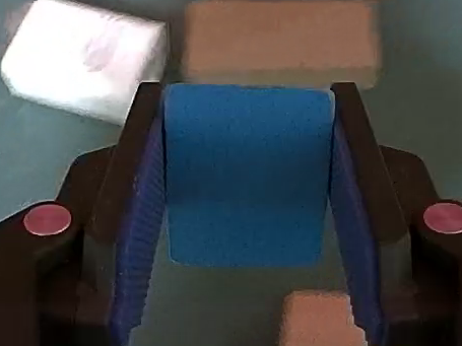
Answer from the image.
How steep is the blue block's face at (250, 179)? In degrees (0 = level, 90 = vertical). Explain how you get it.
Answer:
Normal (right, down, forward): x=-0.04, y=0.53, z=-0.85
Up: x=-0.04, y=-0.38, z=-0.92
Result: 54°.
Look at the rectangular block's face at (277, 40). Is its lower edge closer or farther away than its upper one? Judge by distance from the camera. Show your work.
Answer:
Normal (right, down, forward): x=-0.04, y=-0.32, z=-0.95
Result: Closer.
